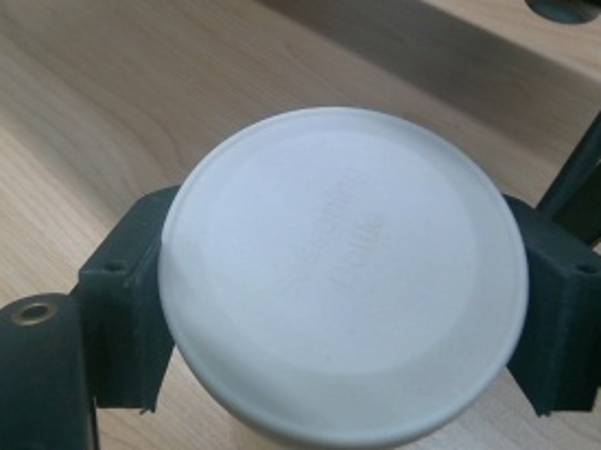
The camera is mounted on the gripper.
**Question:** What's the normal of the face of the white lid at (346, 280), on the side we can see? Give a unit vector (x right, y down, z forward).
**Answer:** [-0.01, -0.50, -0.86]

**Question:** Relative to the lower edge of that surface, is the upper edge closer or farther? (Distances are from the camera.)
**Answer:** farther

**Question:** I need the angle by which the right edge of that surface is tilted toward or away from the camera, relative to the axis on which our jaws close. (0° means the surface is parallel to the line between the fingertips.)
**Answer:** 3° toward

